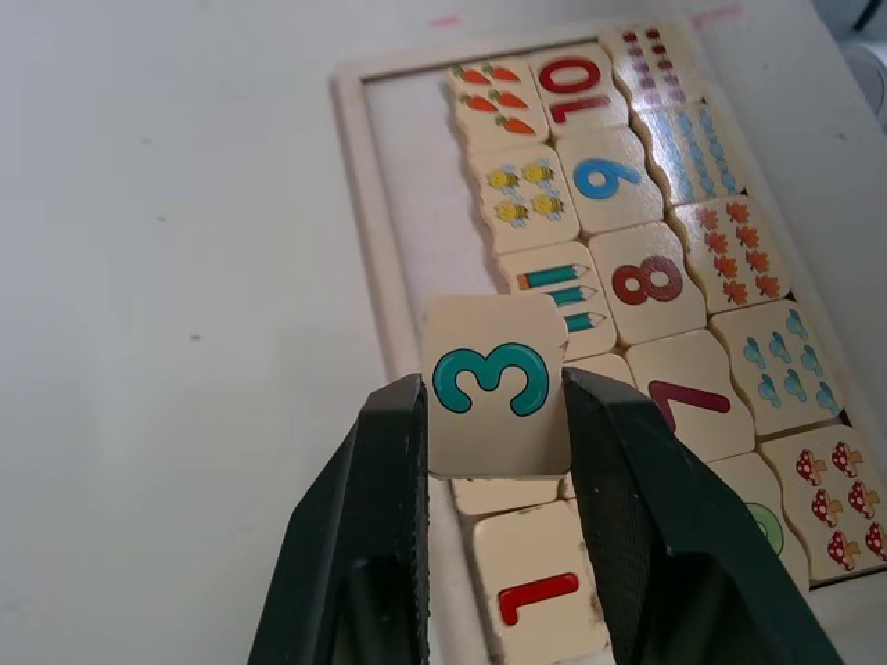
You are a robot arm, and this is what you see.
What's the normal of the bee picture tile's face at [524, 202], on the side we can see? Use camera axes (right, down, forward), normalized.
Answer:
[-0.02, -0.30, -0.95]
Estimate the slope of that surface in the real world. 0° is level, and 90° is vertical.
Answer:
1°
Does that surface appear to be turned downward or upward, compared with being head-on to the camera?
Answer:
Upward
